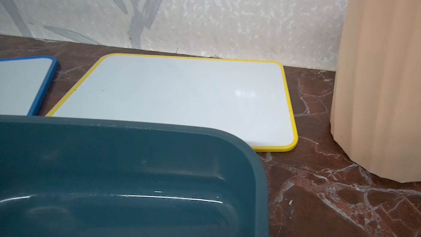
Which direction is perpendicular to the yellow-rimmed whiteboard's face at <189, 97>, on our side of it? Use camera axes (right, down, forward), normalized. (-0.13, -0.78, -0.61)
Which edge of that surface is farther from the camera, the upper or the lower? Upper.
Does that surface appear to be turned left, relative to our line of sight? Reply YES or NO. YES
